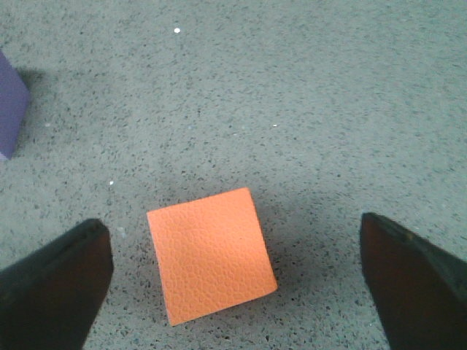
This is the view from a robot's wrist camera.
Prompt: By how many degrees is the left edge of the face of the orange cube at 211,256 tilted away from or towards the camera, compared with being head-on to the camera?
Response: Towards by 3°.

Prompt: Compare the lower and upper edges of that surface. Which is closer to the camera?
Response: Lower.

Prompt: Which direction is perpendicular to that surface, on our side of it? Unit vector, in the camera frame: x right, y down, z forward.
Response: (0.11, -0.38, -0.92)

